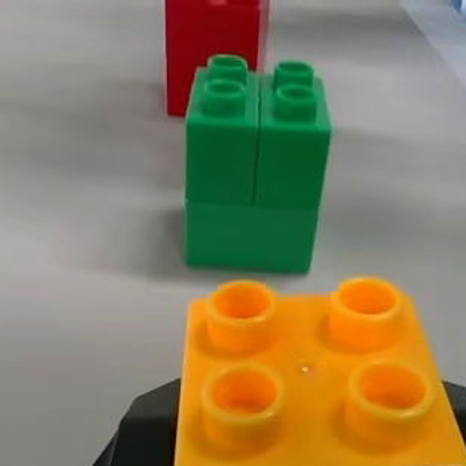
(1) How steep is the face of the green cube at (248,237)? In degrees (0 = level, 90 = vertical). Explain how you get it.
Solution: Normal (right, down, forward): (-0.01, 0.51, -0.86)
Up: (0.07, -0.84, -0.53)
Result: 88°
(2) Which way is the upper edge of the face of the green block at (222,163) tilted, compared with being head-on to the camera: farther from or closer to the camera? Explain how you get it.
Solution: Normal (right, down, forward): (-0.01, 0.46, -0.89)
Result: closer
